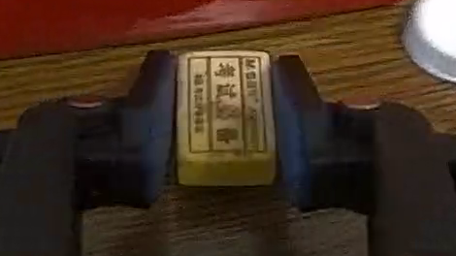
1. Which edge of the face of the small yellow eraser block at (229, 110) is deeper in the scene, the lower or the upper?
the upper edge
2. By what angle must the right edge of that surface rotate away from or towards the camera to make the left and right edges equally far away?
0°
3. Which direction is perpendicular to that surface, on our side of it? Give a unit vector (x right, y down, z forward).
(0.01, -0.55, -0.83)
